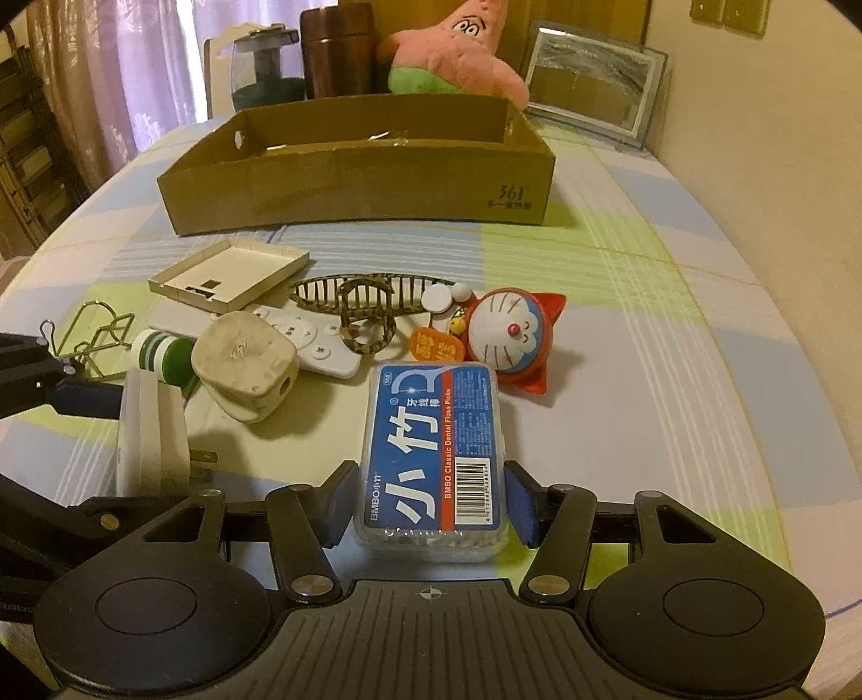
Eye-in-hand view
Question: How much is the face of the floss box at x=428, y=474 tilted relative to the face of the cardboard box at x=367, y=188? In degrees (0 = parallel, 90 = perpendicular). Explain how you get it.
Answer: Normal (right, down, forward): x=-0.01, y=-0.67, z=-0.75
Other normal: x=0.01, y=0.75, z=-0.66
Result: 89°

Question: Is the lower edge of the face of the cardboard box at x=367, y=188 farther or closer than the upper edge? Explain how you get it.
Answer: Normal (right, down, forward): x=0.01, y=0.75, z=-0.66
Result: Farther

